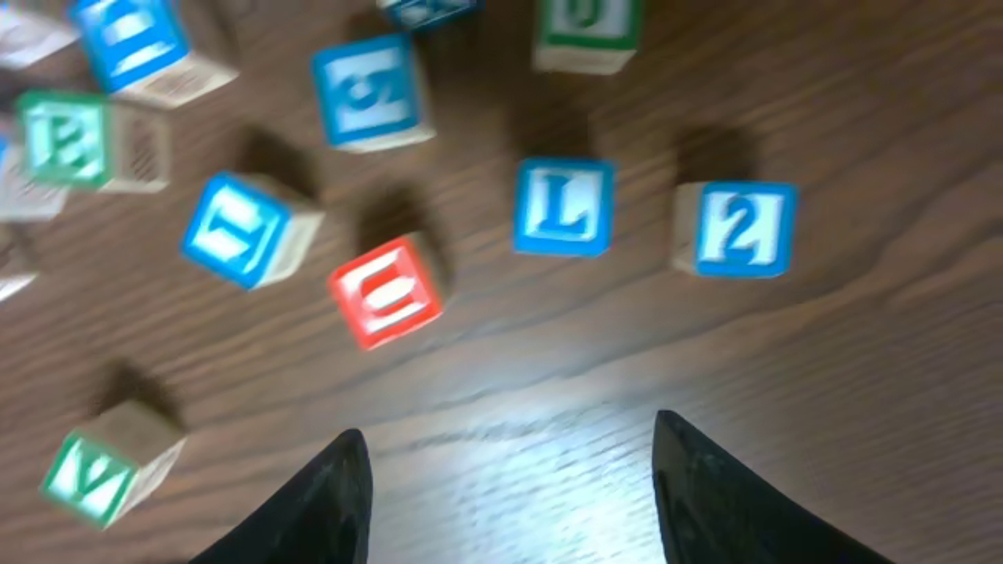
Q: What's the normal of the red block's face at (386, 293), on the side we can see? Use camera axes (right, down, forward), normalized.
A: [-0.04, 0.16, -0.99]
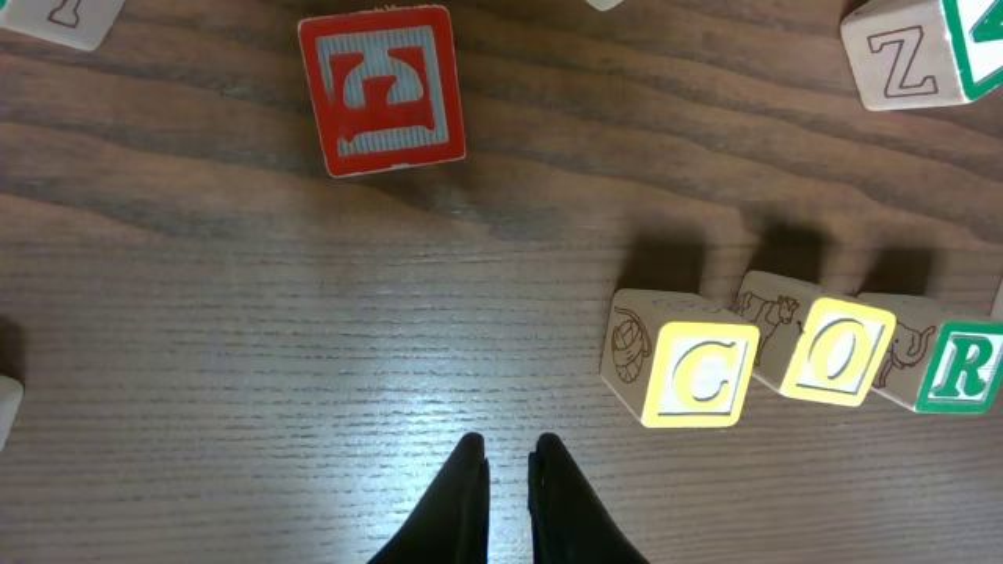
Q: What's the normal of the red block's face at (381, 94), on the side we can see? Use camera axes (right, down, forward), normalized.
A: [0.19, 0.26, -0.95]
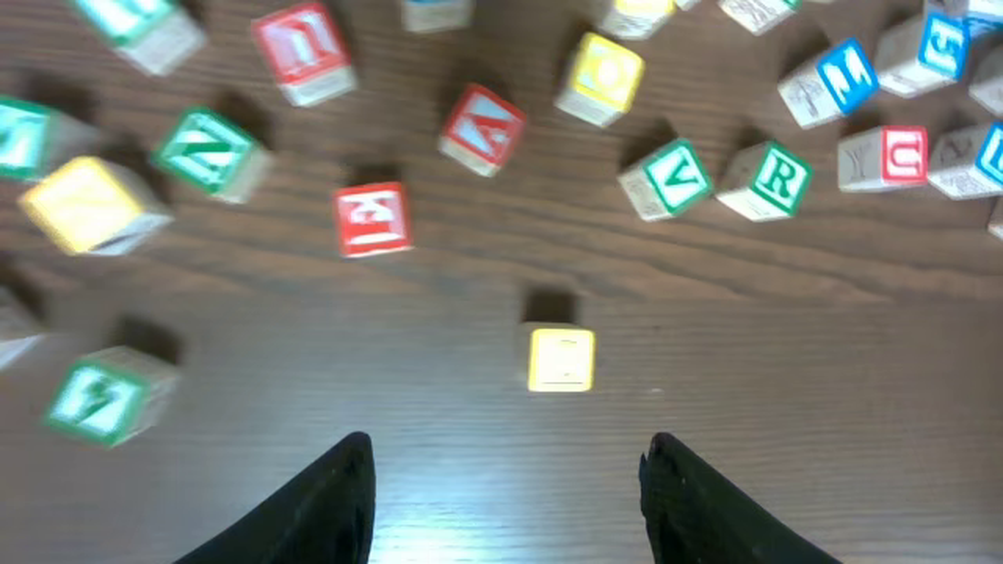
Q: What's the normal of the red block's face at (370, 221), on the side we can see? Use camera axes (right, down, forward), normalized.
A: [0.15, 0.03, -0.99]
